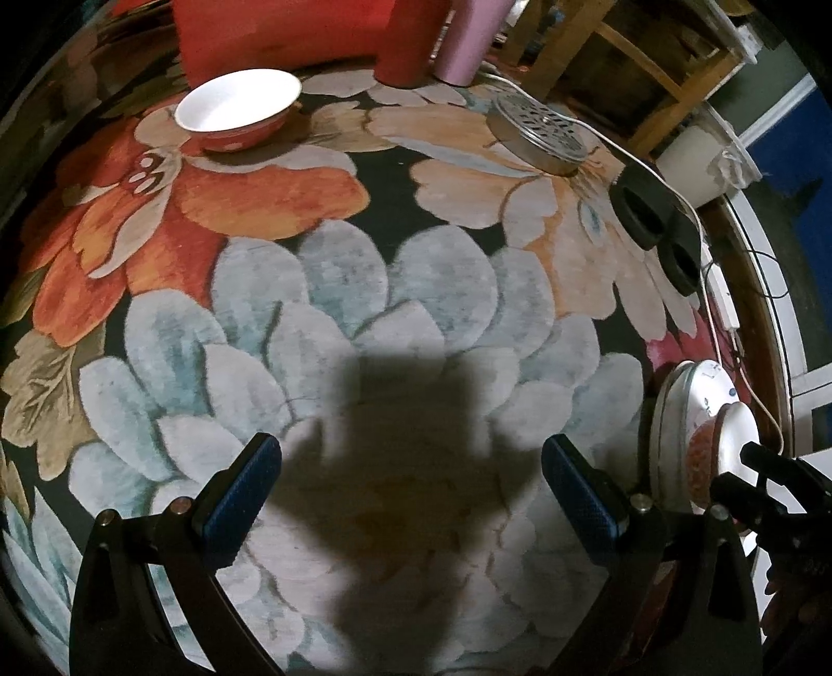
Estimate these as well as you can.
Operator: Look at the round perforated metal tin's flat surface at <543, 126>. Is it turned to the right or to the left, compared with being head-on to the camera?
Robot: To the right
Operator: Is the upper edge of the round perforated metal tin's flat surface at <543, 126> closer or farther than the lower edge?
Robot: Farther
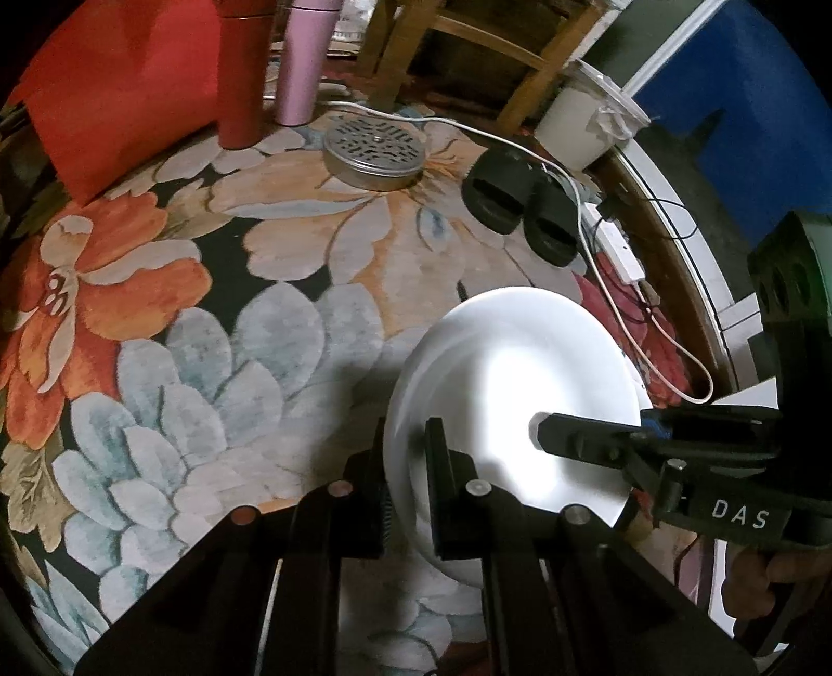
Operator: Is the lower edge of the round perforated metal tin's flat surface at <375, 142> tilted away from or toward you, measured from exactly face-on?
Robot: Toward me
